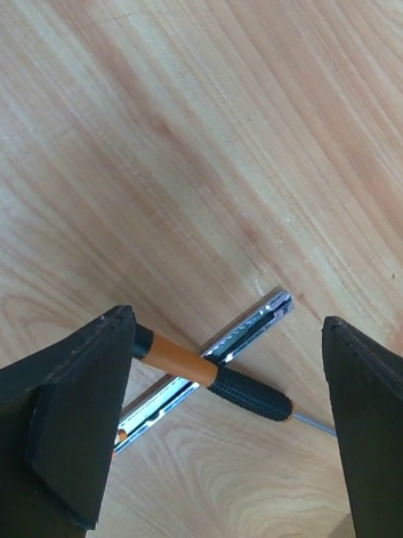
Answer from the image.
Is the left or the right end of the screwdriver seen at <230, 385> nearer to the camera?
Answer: the left end
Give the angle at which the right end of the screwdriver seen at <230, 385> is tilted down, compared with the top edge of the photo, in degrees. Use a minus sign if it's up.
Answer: 25
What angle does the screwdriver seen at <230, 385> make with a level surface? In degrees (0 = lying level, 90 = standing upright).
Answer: 7 degrees
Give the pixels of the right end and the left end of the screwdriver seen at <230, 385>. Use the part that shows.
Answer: <335, 433> and <129, 338>
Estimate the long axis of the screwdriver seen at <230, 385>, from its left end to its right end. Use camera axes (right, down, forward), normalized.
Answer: x=0.77, y=0.47, z=0.44
